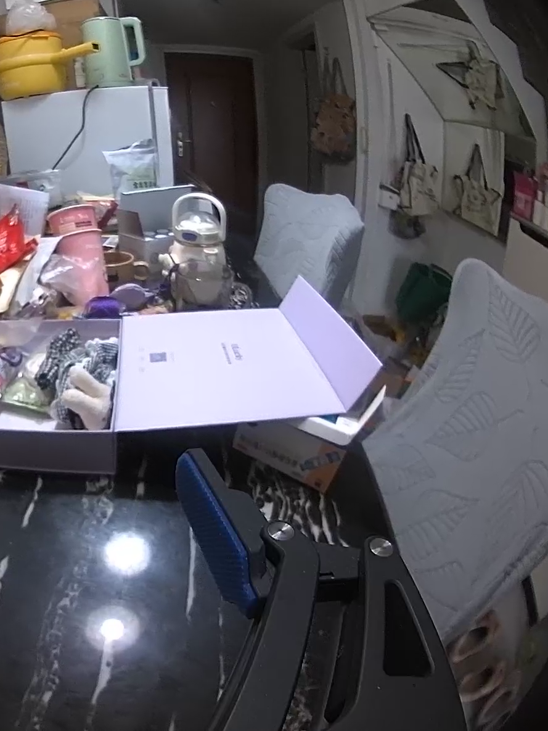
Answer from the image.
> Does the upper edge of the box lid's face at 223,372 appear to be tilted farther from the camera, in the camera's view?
Yes
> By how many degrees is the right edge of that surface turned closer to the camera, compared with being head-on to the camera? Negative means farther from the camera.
-6
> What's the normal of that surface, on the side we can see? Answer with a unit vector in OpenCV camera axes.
(0.13, -0.83, -0.54)
